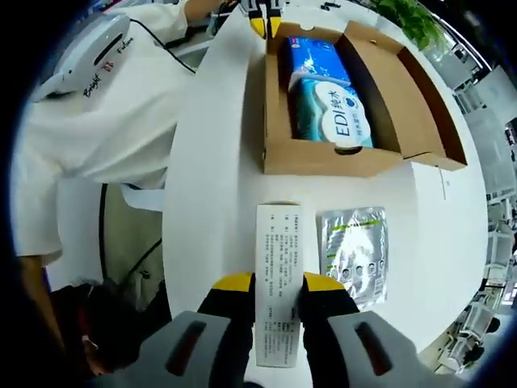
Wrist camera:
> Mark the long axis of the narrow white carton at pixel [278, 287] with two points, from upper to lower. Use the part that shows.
[279, 204] and [275, 367]
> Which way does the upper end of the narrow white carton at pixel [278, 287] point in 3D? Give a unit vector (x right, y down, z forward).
[0.04, -0.96, 0.26]
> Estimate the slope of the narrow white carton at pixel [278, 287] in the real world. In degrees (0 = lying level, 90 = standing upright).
4 deg.
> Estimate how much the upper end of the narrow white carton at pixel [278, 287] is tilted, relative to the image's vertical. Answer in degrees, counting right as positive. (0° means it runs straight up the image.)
1
